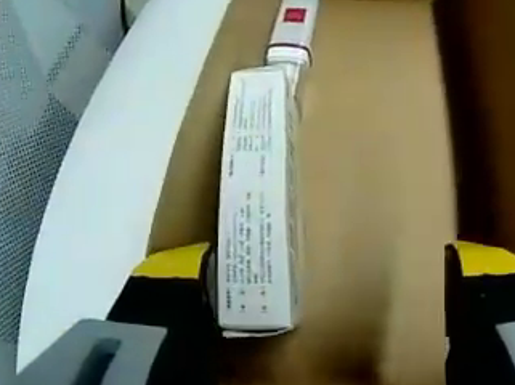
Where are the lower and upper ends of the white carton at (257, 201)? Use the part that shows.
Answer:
(258, 335) and (264, 65)
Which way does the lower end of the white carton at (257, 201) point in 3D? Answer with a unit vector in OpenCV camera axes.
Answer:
[-0.04, 0.94, -0.34]
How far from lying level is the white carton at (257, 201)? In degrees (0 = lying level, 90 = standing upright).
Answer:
1°.
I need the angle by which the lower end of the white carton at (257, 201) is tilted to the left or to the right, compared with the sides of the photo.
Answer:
1° left.
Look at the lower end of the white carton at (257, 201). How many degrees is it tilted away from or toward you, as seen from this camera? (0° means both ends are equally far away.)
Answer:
22° toward.
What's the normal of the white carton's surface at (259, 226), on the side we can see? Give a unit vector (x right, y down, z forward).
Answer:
[-0.17, -0.34, -0.93]
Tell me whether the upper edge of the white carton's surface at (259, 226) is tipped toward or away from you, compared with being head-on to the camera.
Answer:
Away.
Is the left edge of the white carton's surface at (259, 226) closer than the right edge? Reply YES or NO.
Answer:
NO
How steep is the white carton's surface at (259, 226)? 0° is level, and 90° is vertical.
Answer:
2°.
